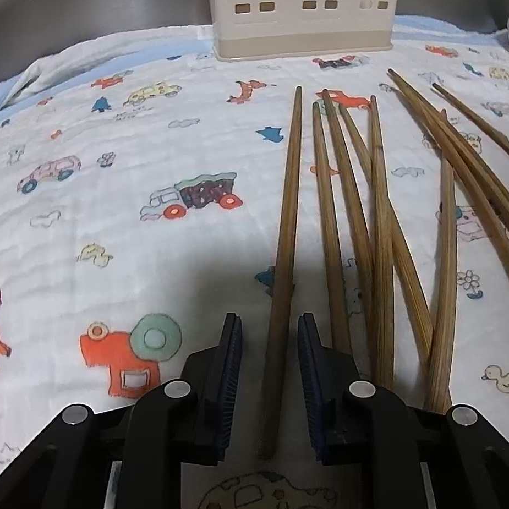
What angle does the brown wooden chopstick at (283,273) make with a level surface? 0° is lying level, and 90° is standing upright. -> 0 degrees
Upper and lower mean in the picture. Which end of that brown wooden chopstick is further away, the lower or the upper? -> The upper end
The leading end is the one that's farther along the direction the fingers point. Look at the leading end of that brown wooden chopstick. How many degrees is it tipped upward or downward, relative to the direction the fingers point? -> Upward by 37 degrees
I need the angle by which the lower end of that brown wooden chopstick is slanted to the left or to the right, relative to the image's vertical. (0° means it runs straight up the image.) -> To the left by 5 degrees
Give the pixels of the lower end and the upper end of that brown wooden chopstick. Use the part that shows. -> (265,458) and (298,86)
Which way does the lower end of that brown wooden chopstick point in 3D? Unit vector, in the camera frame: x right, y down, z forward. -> (-0.12, 0.82, -0.56)
